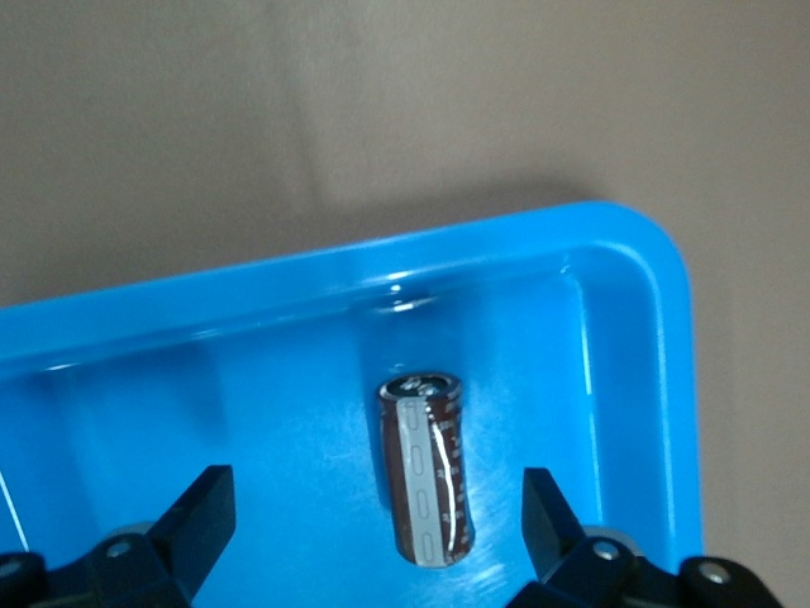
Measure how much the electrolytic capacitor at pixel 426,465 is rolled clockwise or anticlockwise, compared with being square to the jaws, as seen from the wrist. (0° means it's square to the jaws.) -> Anticlockwise by 3 degrees.
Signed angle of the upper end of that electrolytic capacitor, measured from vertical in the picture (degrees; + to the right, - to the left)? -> -4
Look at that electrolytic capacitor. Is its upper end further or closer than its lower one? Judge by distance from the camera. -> Closer.
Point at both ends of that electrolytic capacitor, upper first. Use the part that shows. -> 420,373 and 433,567
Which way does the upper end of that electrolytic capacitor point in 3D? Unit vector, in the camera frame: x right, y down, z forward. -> x=-0.07, y=-0.99, z=-0.16
